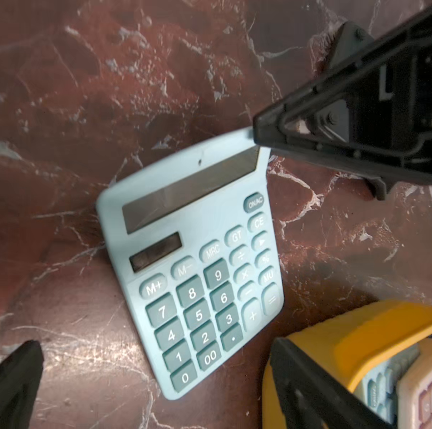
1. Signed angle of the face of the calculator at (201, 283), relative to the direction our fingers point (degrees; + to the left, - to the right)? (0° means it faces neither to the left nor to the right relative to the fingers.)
-27
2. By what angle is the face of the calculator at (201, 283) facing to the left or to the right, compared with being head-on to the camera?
right by 39°
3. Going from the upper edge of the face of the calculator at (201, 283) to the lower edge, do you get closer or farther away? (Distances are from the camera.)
farther away
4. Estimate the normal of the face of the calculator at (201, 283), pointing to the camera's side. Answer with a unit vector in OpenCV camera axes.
x=0.64, y=0.14, z=-0.76
